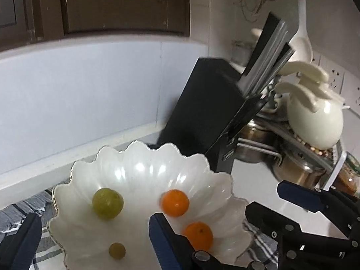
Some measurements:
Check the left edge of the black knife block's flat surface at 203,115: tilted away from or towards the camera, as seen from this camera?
away

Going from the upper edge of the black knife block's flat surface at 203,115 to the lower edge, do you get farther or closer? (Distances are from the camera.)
farther

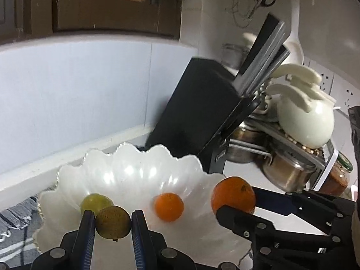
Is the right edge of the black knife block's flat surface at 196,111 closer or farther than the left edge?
closer

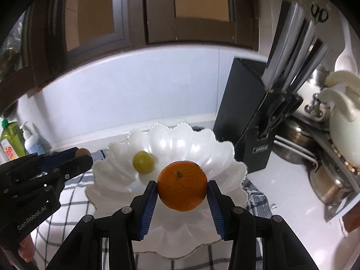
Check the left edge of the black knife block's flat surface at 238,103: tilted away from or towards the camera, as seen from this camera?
away

